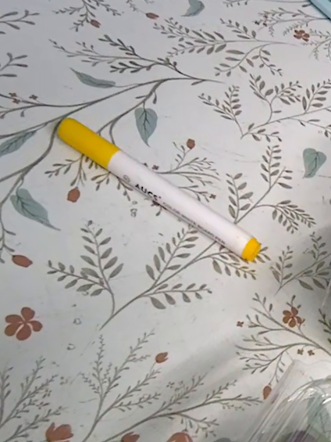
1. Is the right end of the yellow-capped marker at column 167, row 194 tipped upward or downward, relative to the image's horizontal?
Downward.
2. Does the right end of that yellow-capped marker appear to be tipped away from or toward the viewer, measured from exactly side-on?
Toward the viewer.
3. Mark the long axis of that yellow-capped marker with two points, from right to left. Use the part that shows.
column 259, row 253 and column 58, row 124
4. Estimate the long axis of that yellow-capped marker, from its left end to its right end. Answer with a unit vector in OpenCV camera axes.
[0.80, 0.51, -0.32]
